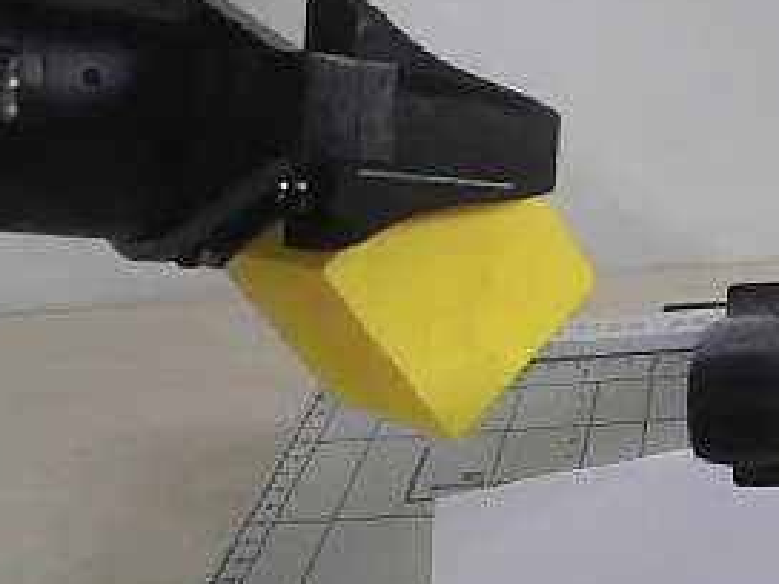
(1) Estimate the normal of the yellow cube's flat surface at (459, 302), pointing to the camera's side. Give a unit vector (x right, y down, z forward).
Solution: x=0.58, y=0.03, z=-0.81
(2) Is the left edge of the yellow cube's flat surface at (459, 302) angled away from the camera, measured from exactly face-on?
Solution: No
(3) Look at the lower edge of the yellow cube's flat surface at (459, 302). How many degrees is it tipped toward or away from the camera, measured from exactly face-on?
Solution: Away from the camera by 2°
